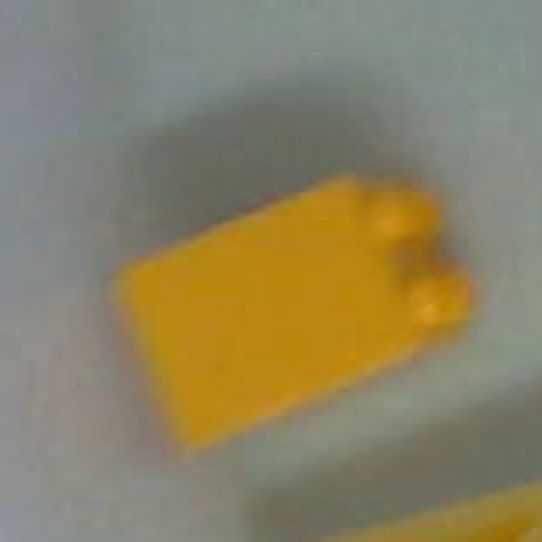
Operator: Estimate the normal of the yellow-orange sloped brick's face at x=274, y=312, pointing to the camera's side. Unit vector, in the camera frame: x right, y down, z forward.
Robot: [-0.31, -0.02, -0.95]
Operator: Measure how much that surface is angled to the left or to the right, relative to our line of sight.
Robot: left by 18°
